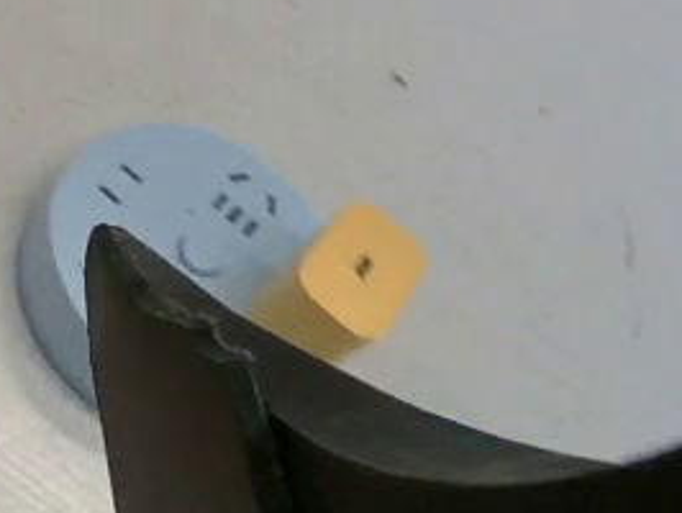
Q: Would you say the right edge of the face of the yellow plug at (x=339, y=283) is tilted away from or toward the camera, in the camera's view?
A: away
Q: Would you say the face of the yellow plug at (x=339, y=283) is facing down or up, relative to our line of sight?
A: up
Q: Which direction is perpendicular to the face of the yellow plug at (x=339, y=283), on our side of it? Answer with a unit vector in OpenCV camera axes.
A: [0.53, -0.48, -0.70]
